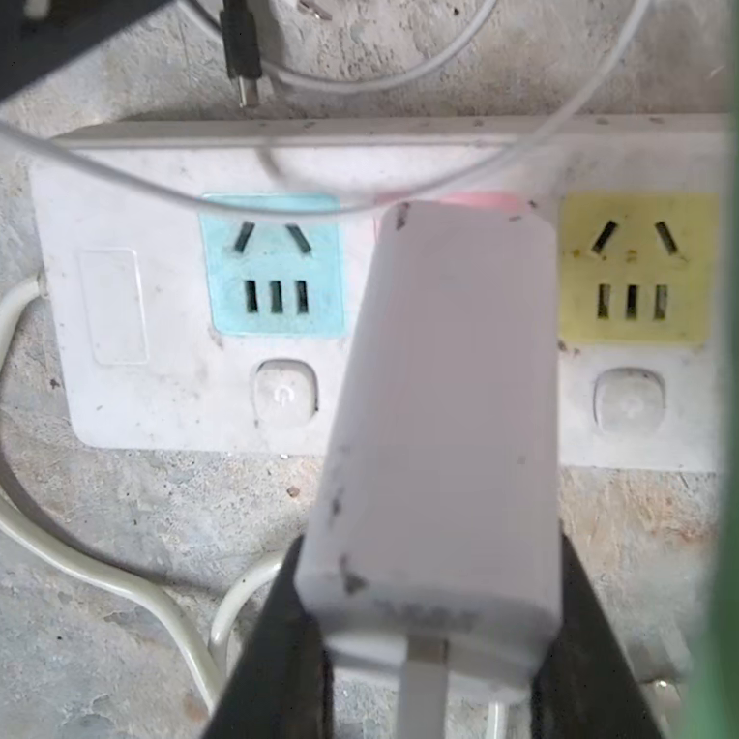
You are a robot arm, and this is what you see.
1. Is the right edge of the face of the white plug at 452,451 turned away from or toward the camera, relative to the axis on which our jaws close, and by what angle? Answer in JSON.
{"direction": "away", "degrees": 2}
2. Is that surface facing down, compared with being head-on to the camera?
no
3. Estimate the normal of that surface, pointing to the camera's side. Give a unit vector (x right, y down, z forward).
[-0.05, -0.47, -0.88]
